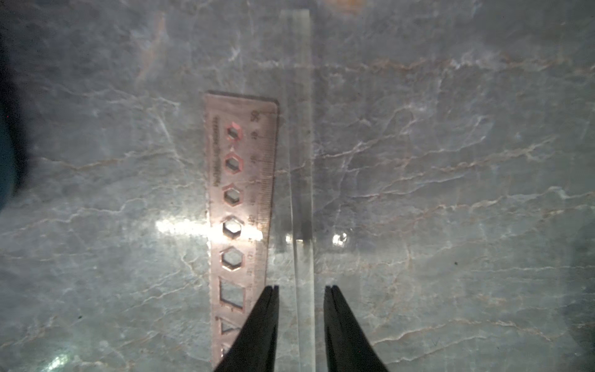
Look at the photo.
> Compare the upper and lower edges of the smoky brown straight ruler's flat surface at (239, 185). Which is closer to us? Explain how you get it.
Normal (right, down, forward): [0.01, 0.35, -0.94]
Result: the upper edge
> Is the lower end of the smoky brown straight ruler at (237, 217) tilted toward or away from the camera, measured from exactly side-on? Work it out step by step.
Ends: lower (228, 364); upper (244, 96)
Axis, upper to lower (right, down, forward): [-0.15, 0.93, 0.33]
Result: away from the camera
